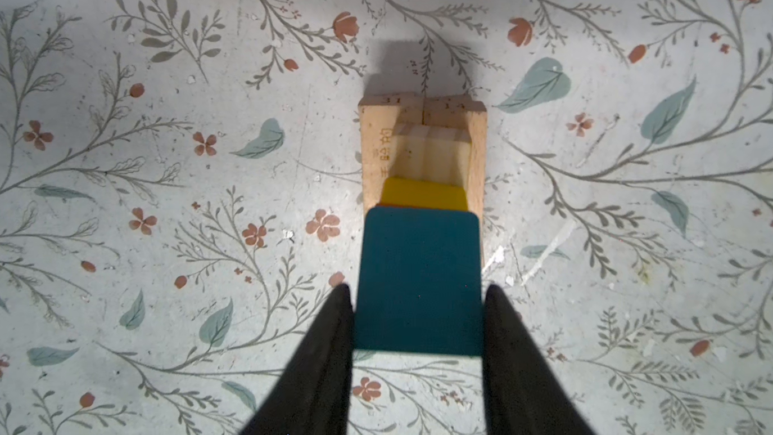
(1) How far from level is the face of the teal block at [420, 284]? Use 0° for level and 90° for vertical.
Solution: 50°
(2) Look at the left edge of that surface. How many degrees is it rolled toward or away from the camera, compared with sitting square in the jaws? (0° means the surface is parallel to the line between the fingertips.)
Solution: 0°
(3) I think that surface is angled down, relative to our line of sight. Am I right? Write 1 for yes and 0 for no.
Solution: 0
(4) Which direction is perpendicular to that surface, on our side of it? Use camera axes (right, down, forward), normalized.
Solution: (-0.06, -0.33, -0.94)
